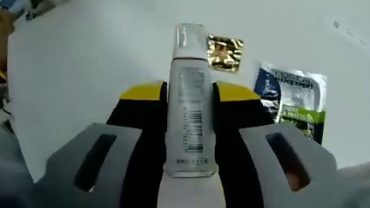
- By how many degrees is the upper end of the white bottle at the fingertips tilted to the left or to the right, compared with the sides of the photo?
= 0°
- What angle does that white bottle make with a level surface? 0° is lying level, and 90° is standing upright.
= 4°
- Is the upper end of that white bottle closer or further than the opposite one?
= further
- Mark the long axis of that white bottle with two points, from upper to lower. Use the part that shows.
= (190, 24) and (190, 177)
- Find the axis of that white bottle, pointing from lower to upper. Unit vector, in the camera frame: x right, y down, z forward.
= [0.01, -0.92, 0.40]
